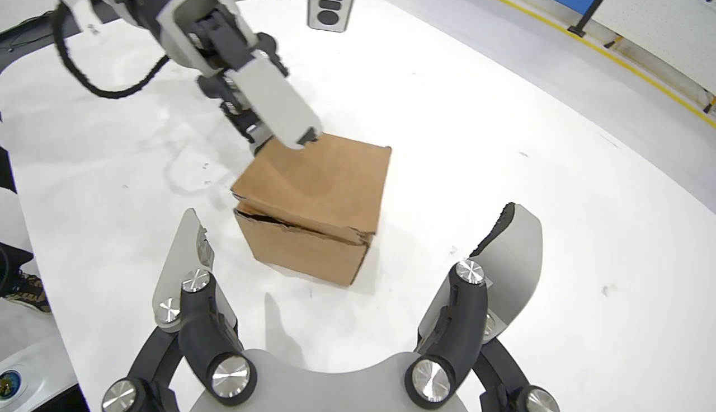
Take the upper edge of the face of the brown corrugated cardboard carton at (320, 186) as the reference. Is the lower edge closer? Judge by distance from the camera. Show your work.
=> Normal (right, down, forward): x=0.18, y=-0.58, z=-0.79
Result: Yes.
